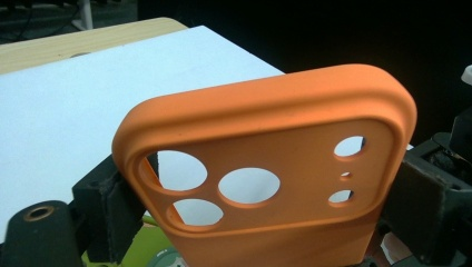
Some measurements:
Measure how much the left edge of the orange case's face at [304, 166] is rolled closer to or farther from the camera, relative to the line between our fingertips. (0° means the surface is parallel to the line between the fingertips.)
1 deg closer
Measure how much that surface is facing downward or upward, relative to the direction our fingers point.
21 deg down
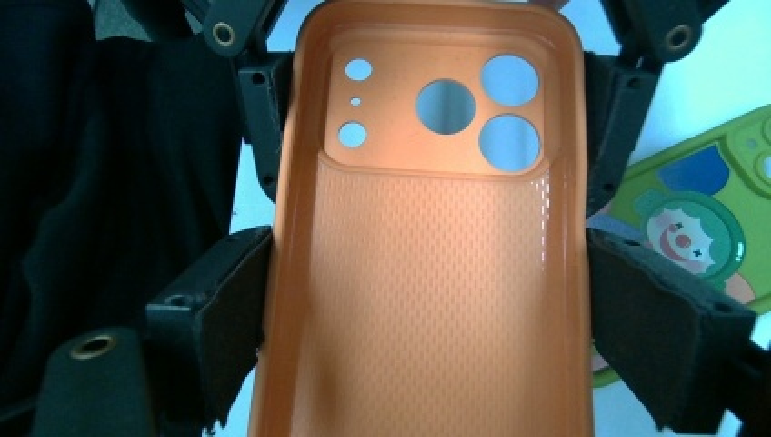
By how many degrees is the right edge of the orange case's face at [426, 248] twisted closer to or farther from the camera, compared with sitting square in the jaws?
2 deg closer
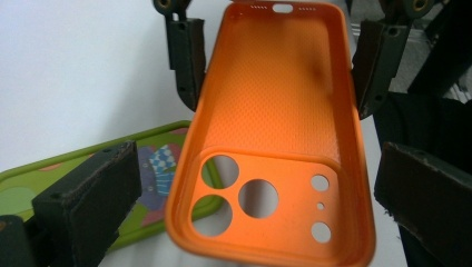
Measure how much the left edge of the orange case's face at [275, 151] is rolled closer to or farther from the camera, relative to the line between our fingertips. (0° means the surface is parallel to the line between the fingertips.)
1 deg farther
